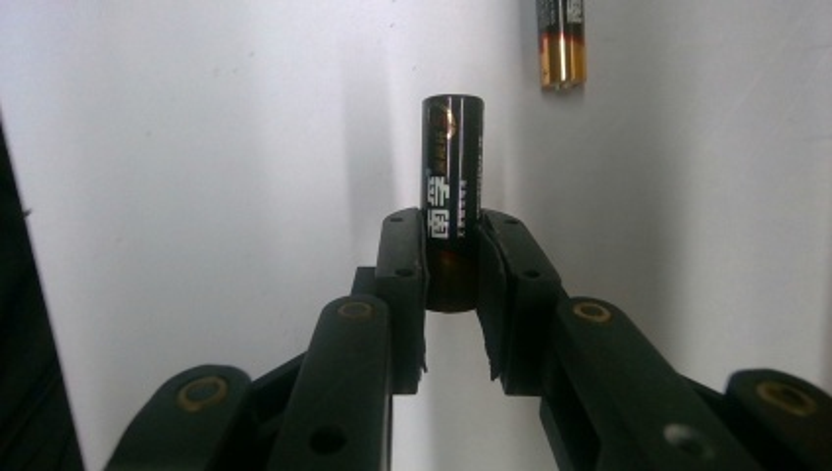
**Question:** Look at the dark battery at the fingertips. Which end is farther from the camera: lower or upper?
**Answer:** Lower.

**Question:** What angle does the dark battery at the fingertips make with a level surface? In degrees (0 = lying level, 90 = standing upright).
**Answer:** 14°.

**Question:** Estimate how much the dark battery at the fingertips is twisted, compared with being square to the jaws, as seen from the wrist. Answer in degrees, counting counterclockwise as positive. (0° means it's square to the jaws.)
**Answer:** 2

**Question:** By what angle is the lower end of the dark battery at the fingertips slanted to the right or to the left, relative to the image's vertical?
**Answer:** 0°.

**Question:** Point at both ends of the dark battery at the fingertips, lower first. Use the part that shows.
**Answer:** (453, 311) and (452, 95)

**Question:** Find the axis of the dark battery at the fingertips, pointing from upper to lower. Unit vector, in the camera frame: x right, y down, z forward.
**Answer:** (0.03, 0.92, 0.38)

